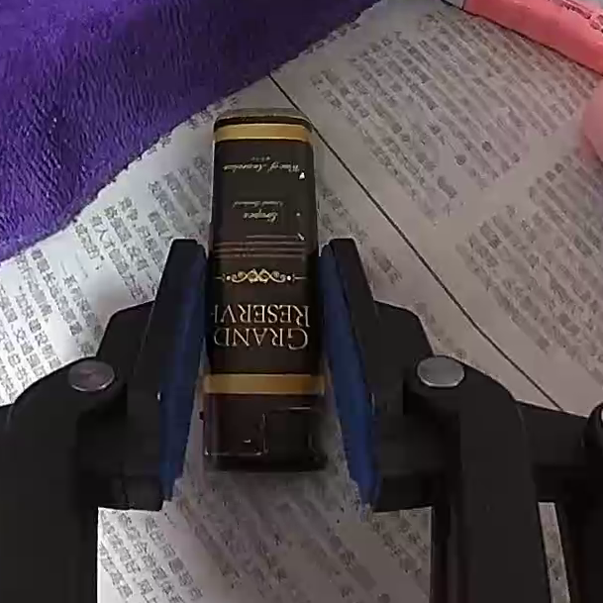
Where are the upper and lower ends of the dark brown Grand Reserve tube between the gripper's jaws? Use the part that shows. (260, 111) and (265, 472)
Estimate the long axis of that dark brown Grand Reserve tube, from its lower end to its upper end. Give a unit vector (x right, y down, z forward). [-0.04, -0.97, 0.23]
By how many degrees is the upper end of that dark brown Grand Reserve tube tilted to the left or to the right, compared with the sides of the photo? left by 1 deg
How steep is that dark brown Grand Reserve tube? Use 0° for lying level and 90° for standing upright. 2 deg
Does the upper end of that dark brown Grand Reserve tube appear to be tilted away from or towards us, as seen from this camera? away
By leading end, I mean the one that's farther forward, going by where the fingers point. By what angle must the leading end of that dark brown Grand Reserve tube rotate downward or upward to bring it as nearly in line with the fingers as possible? turn it down by 43 deg
